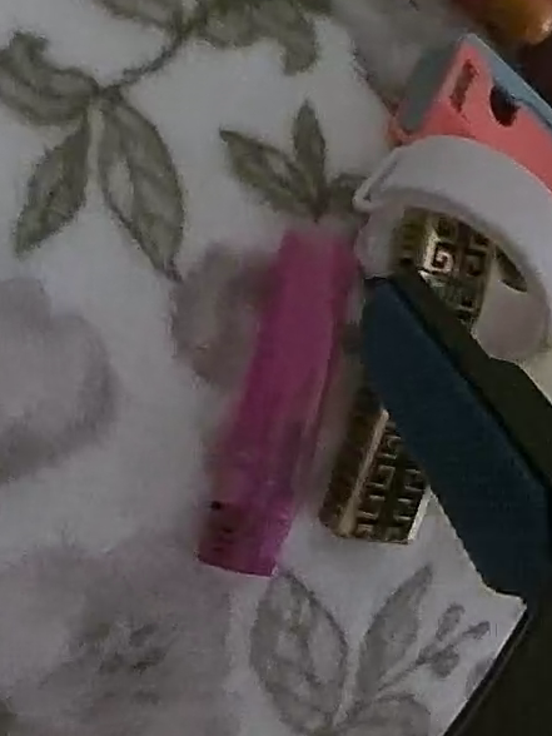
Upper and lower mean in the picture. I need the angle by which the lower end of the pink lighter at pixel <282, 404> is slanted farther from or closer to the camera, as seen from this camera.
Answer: 6 degrees closer.
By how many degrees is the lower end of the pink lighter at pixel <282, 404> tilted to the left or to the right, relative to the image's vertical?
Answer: 16 degrees left.
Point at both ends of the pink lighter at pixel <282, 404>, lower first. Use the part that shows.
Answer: <228, 570> and <324, 233>
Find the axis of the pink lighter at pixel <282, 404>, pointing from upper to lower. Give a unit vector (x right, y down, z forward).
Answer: (-0.24, 0.96, -0.14)
